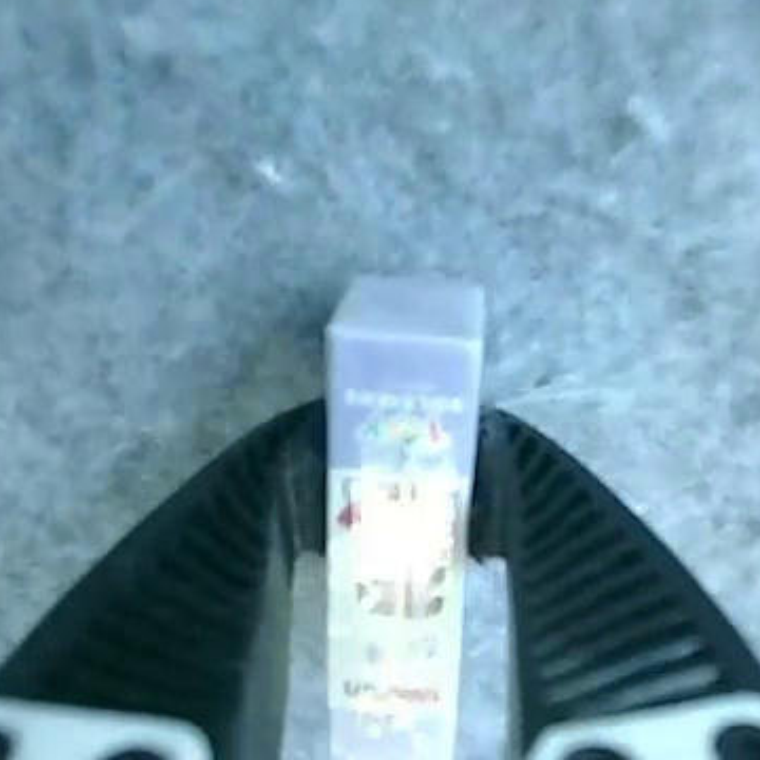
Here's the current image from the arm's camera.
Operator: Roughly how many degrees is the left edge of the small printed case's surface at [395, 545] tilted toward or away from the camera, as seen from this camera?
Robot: away by 7°
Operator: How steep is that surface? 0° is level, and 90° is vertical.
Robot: 6°
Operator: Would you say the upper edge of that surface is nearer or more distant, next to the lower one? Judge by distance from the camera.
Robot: nearer
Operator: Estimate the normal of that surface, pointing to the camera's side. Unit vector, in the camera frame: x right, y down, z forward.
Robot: (-0.12, 0.48, -0.87)
